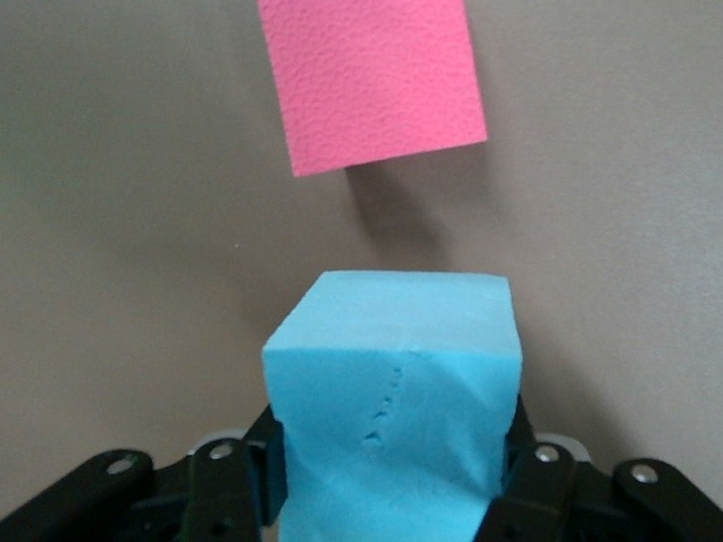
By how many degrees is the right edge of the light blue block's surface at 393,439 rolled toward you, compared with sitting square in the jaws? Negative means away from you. 0
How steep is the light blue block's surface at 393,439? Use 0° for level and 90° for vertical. 8°
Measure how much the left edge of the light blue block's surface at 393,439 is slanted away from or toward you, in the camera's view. 4° away from me
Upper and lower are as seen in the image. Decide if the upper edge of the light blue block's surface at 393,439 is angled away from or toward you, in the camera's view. toward me
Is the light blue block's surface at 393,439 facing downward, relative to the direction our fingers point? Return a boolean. true
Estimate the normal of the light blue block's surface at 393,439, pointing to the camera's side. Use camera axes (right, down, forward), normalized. (-0.13, 0.32, -0.94)
